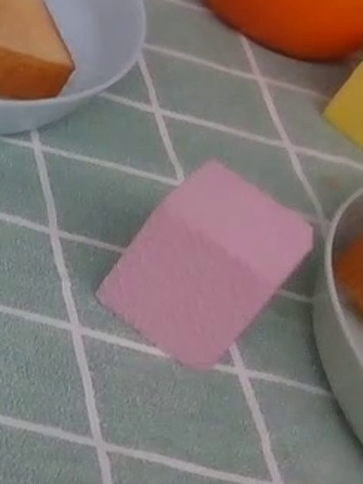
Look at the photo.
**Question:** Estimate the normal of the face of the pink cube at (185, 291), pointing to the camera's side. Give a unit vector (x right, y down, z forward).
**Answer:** x=-0.35, y=0.34, z=-0.88

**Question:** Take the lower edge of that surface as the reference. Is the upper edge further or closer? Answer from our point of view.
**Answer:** closer

